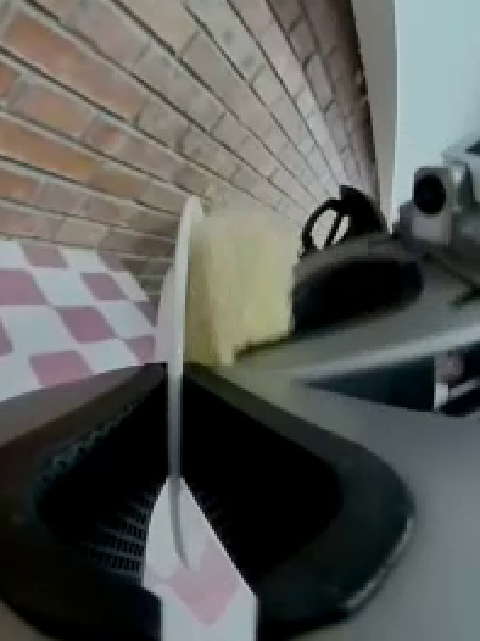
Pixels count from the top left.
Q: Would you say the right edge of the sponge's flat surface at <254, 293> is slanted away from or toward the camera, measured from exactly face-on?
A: Away from the camera
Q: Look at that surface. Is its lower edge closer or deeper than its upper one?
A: Deeper
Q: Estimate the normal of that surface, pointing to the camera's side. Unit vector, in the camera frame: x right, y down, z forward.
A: x=0.68, y=0.31, z=-0.66
